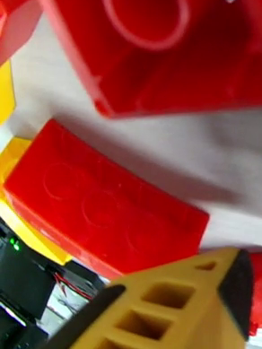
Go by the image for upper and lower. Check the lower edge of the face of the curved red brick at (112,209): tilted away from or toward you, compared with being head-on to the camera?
toward

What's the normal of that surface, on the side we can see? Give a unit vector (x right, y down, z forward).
[0.11, -0.45, -0.89]

